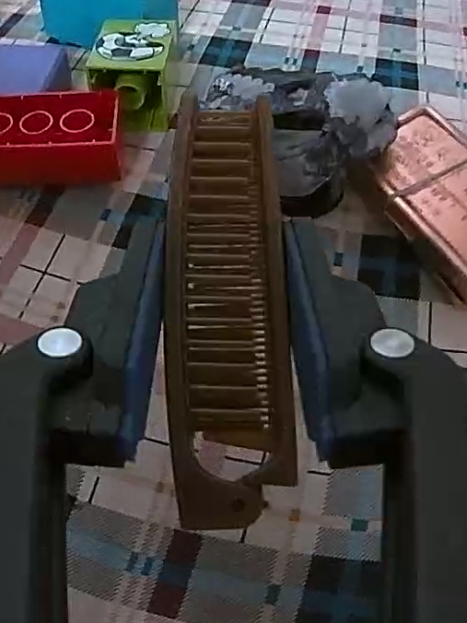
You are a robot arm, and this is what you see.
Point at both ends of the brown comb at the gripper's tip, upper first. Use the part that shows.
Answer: (x=223, y=95) and (x=232, y=537)
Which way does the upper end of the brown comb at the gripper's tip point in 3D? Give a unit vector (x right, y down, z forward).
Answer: x=-0.03, y=-0.93, z=0.36
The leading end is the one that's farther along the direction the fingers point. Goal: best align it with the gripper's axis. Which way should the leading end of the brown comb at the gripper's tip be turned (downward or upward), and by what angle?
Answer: turn it downward by 31 deg
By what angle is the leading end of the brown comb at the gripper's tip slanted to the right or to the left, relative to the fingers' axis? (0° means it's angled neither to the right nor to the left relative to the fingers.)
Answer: to the left by 1 deg
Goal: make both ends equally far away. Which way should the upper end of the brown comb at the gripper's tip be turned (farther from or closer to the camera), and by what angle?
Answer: turn it closer to the camera by 24 deg
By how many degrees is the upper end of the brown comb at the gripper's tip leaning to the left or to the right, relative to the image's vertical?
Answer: to the left by 1 deg
